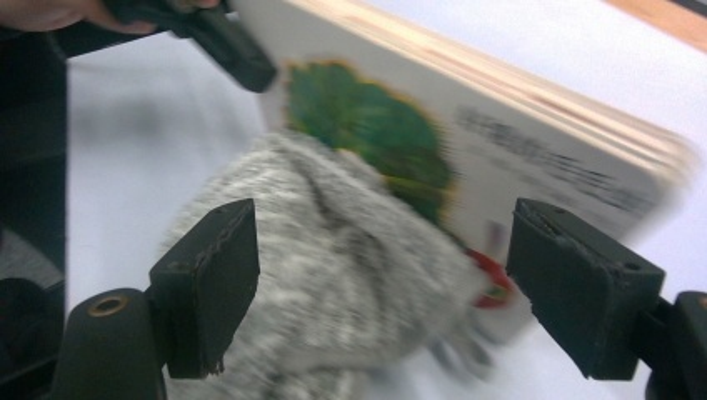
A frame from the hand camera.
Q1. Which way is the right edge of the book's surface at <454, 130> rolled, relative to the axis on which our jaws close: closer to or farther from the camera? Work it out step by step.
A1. Normal (right, down, forward): [-0.67, 0.56, -0.49]
Line between the fingertips: [1.00, 0.01, 0.01]
Result: Closer.

